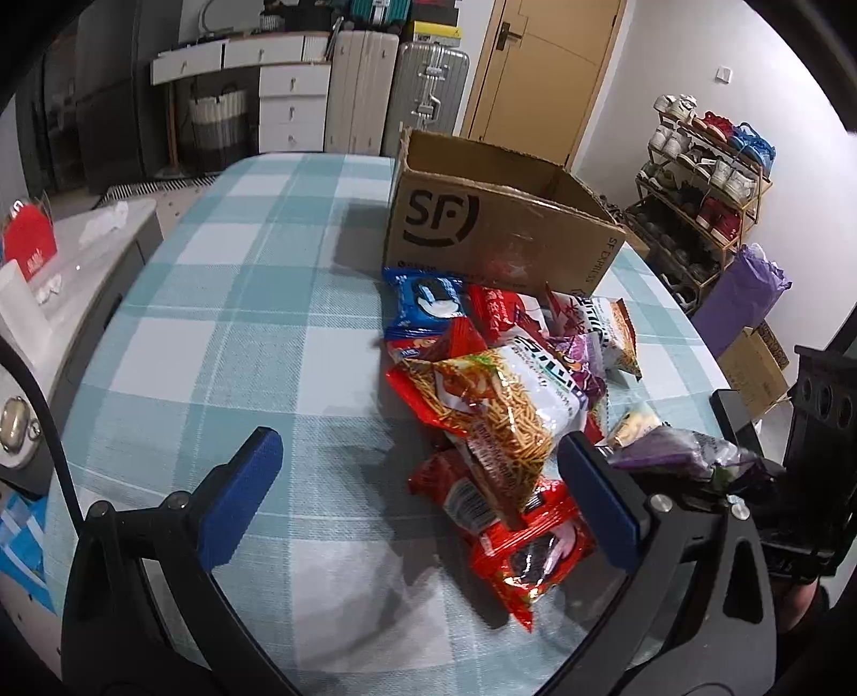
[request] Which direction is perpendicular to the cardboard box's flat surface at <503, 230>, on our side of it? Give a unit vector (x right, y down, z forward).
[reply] x=0.01, y=0.76, z=-0.66
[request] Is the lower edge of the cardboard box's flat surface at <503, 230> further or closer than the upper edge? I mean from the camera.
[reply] Further
